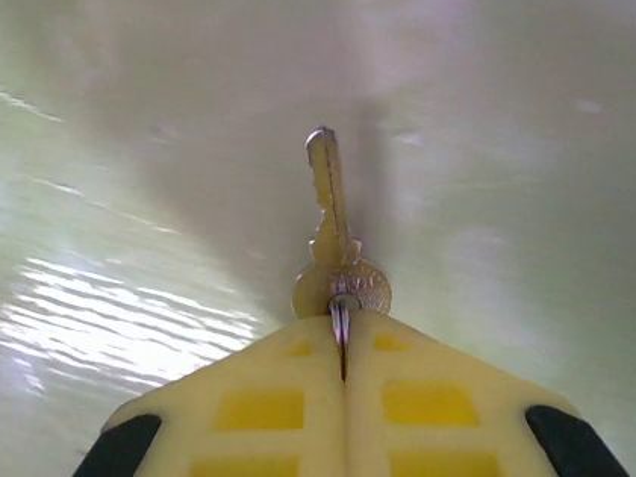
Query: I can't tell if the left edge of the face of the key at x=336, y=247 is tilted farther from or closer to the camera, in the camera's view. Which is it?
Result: Farther
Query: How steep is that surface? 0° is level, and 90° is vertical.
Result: 3°
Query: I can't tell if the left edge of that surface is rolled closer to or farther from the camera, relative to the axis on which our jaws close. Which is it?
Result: Farther
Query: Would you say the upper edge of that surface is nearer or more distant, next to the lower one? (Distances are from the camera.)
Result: Nearer
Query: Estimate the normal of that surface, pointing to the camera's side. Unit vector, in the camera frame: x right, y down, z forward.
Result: (-0.20, 0.13, -0.97)
